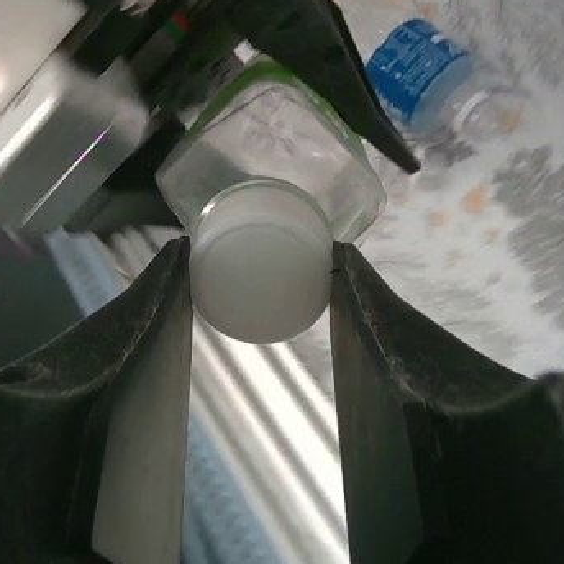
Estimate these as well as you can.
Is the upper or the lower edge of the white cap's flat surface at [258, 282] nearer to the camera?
upper
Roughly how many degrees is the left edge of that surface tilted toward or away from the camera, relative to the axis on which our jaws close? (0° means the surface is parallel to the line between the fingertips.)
toward by 6 degrees
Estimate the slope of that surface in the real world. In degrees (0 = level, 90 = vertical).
44 degrees
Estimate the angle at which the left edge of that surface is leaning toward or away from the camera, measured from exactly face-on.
toward by 5 degrees
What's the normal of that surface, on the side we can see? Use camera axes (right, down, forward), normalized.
x=0.11, y=0.39, z=-0.92
